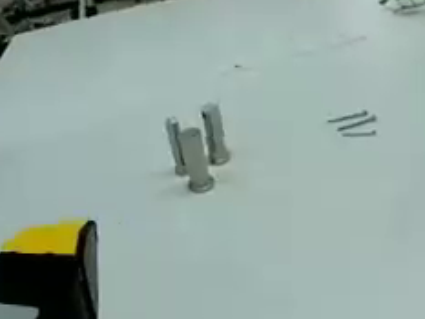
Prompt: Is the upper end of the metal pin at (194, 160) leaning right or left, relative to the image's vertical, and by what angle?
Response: 14° left.

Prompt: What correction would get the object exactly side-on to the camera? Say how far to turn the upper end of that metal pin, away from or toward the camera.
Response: Turn it 35° away from the camera.

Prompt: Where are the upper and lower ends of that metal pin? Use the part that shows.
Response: (187, 128) and (202, 191)

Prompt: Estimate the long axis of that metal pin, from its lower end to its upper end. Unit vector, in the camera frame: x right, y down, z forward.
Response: [-0.17, -0.80, -0.57]

